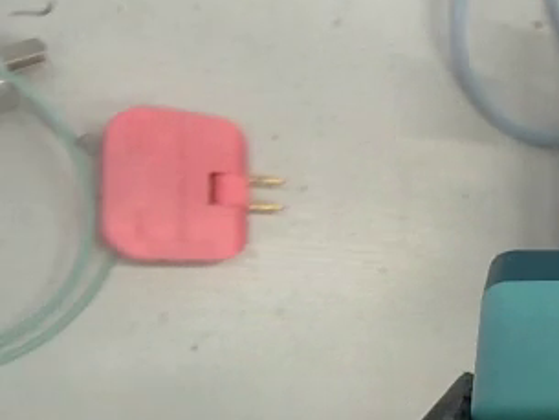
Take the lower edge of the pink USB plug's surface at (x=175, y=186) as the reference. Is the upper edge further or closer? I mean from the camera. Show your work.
Normal (right, down, forward): (0.31, -0.13, -0.94)
Result: Further.

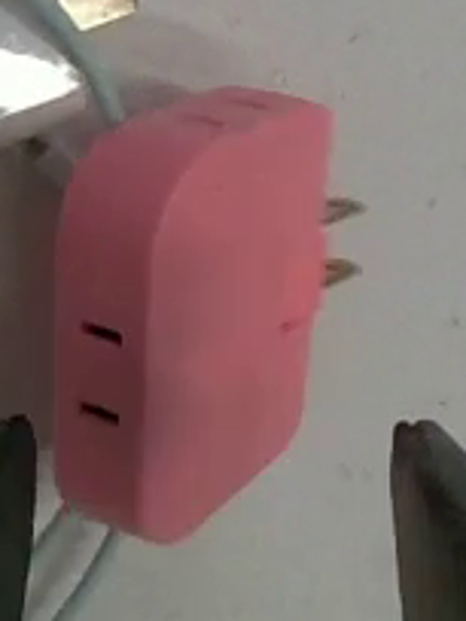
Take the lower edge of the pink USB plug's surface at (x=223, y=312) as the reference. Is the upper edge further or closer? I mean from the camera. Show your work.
Normal (right, down, forward): (0.81, 0.27, -0.52)
Result: Closer.

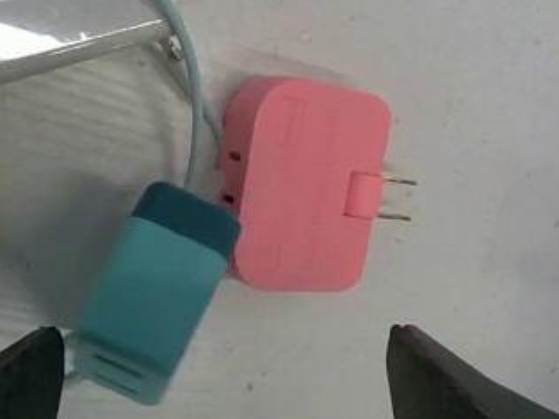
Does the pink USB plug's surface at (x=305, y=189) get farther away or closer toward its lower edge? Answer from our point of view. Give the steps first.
Normal (right, down, forward): (0.57, 0.19, -0.80)
Result: Farther away.

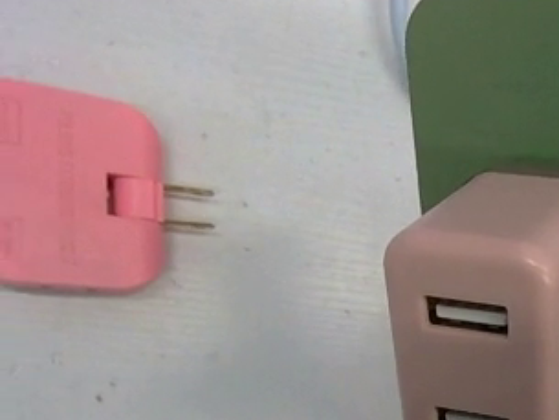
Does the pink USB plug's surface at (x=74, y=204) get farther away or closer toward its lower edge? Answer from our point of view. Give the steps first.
Normal (right, down, forward): (0.24, -0.19, -0.95)
Result: Closer.

